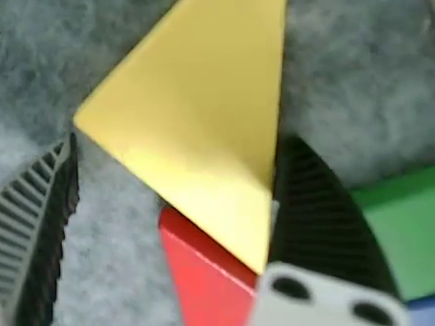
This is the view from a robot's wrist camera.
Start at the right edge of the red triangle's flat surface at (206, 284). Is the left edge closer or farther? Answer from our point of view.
farther

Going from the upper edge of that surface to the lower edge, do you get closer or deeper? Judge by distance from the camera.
deeper

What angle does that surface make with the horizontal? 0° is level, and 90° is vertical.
13°

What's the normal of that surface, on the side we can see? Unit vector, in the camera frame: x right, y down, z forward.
(-0.08, 0.58, -0.81)

